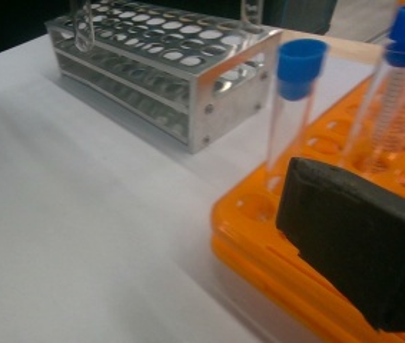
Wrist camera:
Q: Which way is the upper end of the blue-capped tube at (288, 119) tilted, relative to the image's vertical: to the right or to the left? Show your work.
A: Ends: upper (306, 39); lower (272, 191)
Result: To the right.
